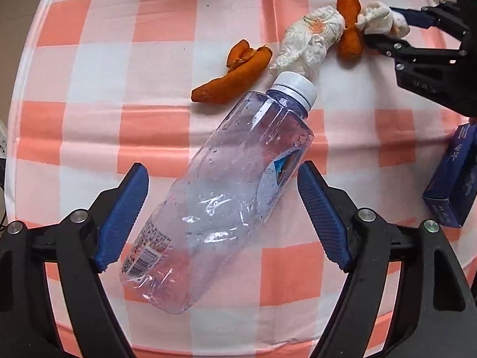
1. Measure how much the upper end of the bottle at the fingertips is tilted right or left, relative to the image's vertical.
36 deg right.
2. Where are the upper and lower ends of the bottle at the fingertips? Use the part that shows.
(303, 76) and (144, 299)
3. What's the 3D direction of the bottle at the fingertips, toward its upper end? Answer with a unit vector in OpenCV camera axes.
[0.56, -0.83, 0.03]
